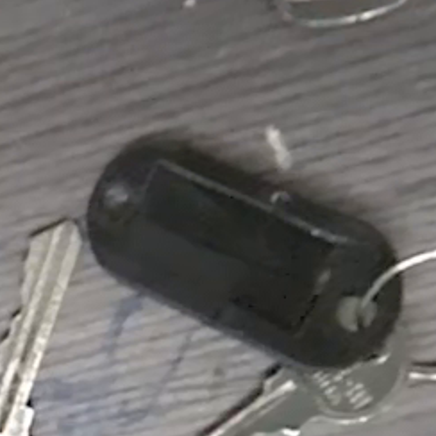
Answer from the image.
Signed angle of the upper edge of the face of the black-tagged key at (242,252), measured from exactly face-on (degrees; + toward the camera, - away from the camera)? -3
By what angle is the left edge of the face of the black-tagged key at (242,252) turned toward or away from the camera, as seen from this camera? toward by 4 degrees
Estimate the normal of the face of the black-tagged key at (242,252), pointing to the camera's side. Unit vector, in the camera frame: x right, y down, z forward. (0.05, -0.07, -1.00)
